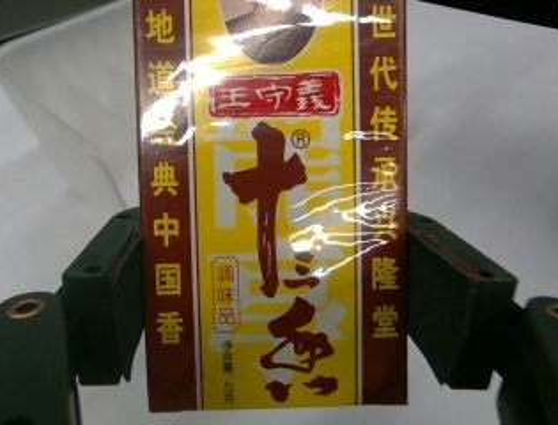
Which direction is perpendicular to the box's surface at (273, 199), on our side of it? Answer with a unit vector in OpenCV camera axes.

(0.13, 0.04, -0.99)

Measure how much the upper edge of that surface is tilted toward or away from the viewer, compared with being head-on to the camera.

toward by 1°

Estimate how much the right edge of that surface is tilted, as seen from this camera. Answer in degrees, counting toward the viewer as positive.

-7

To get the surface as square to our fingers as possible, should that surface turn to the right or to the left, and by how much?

turn it left by 1°

